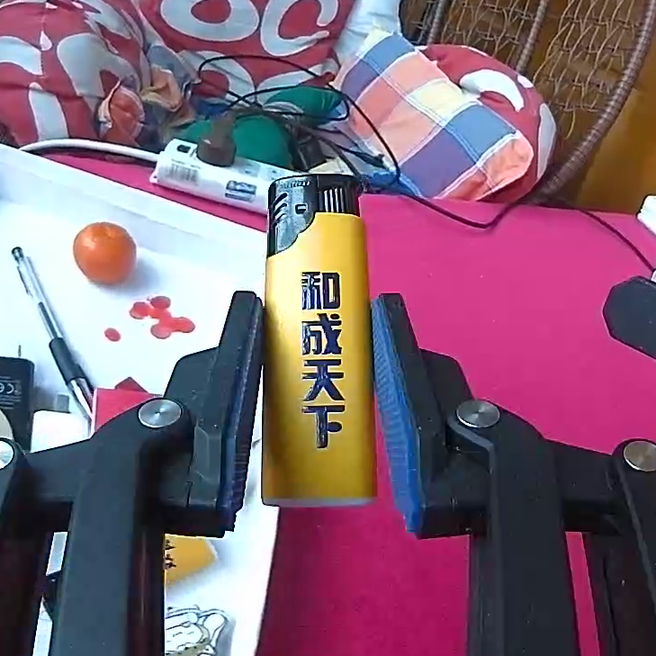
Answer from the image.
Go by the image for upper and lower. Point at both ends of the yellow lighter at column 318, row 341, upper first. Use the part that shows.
column 315, row 174 and column 321, row 505
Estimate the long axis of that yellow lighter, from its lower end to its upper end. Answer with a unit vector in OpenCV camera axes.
x=-0.02, y=-0.95, z=0.30
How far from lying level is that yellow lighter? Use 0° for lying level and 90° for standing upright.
27°
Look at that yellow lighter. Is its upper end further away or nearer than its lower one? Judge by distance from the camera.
Further away
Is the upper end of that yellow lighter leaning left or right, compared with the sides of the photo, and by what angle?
Left by 1°
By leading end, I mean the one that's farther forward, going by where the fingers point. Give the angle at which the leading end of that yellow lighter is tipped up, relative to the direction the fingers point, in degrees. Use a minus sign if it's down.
42
